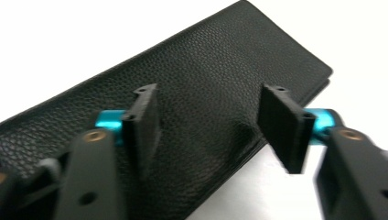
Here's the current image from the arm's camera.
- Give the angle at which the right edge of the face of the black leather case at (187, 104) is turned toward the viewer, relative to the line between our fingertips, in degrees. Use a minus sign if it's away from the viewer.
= -6
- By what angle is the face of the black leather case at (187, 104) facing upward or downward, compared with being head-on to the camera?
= 27 deg upward
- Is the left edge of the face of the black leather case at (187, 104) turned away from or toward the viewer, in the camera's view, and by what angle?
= 6 deg toward the viewer
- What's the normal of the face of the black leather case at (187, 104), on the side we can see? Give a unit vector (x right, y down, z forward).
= [0.12, -0.42, -0.90]
